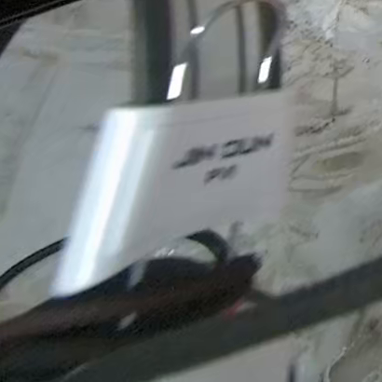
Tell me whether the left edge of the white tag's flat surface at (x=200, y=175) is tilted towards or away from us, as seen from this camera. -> Towards us
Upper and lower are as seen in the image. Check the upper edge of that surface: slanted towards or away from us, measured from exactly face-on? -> Towards us
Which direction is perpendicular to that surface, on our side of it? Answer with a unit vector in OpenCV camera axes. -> [0.48, 0.31, -0.82]
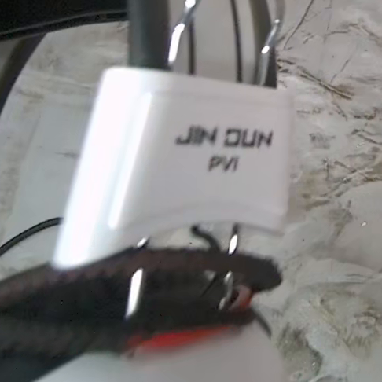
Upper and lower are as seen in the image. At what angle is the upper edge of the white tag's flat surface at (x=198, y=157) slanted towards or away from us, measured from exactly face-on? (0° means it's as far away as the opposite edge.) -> 3 deg towards us
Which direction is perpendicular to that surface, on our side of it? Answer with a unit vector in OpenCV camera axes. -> [0.48, 0.09, -0.87]
